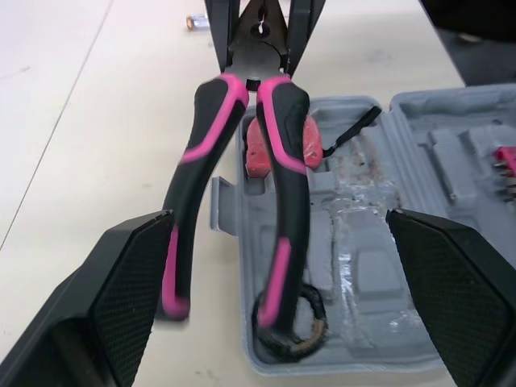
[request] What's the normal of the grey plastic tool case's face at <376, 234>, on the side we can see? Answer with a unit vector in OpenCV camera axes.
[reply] x=-0.08, y=-0.51, z=-0.86
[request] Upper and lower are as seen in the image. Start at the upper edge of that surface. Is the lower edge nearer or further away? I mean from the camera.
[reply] nearer
